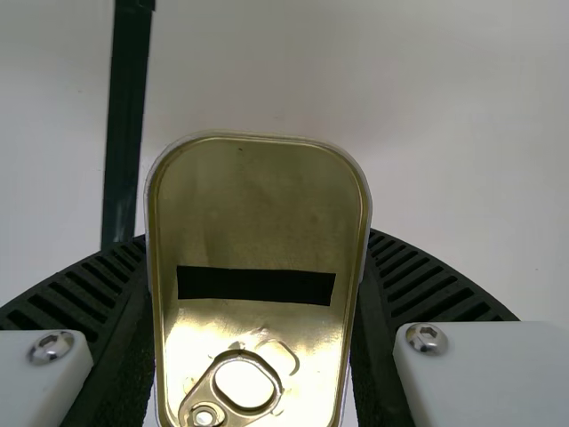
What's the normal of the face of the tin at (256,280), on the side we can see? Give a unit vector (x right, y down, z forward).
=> (0.05, 0.15, -0.99)
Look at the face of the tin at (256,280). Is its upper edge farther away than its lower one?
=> No.
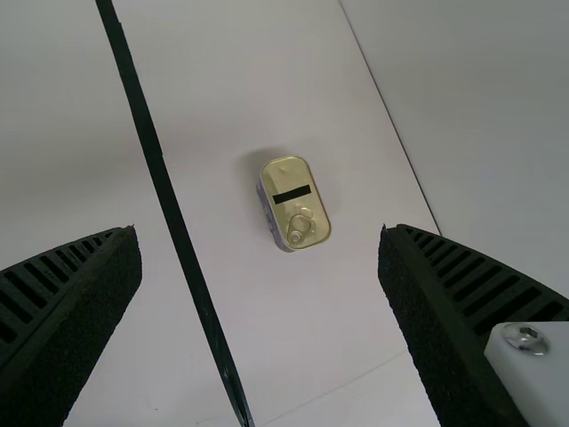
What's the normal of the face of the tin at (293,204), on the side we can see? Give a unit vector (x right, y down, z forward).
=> (0.20, -0.20, -0.96)
